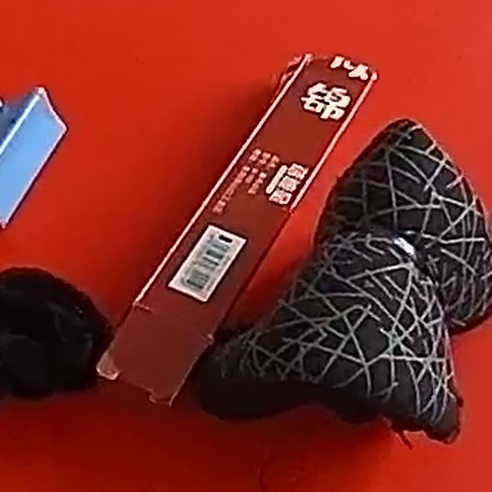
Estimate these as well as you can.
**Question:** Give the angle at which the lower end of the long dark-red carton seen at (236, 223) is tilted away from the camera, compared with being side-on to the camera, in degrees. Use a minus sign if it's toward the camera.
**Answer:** -33

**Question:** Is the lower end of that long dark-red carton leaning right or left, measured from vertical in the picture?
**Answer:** Left.

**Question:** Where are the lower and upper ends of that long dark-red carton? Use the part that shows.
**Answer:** (129, 396) and (346, 51)

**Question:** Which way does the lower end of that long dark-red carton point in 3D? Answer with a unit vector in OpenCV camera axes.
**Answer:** (-0.45, 0.74, -0.50)

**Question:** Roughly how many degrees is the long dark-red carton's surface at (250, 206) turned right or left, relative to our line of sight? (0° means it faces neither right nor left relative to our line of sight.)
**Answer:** Left by 2°.

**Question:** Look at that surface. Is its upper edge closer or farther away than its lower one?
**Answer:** Farther away.

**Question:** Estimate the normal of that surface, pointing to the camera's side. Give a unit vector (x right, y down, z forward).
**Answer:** (-0.03, -0.58, -0.82)

